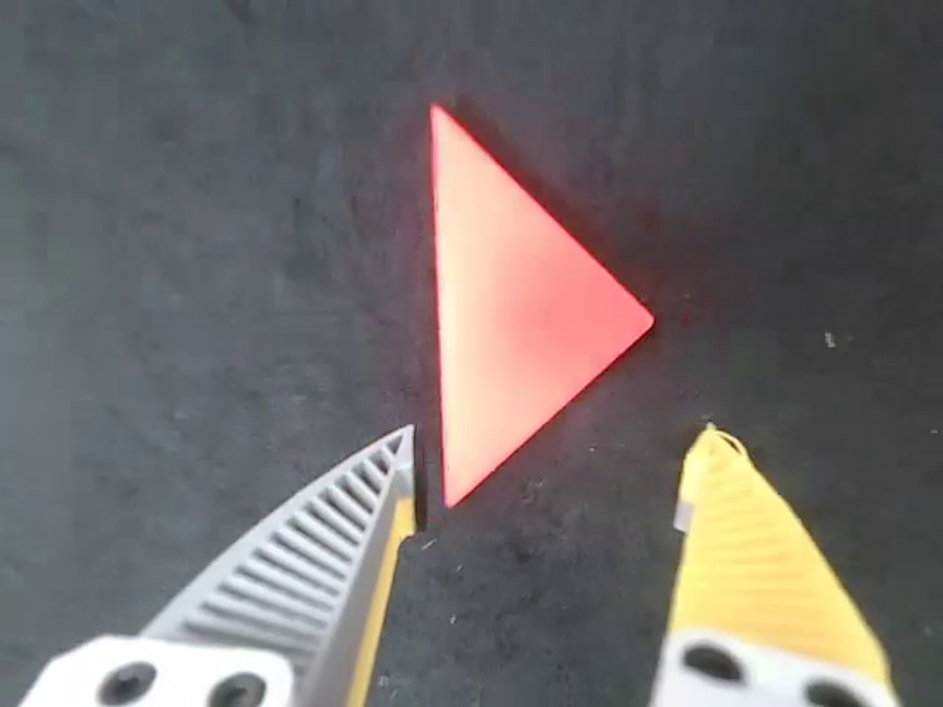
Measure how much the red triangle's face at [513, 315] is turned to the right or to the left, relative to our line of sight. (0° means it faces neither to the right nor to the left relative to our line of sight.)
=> 0 deg
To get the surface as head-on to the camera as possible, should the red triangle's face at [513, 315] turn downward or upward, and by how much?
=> Turn it upward by 12 deg
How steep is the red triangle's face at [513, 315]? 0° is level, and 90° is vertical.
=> 1 deg
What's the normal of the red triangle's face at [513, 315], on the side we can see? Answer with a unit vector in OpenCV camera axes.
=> (-0.06, 0.26, -0.96)
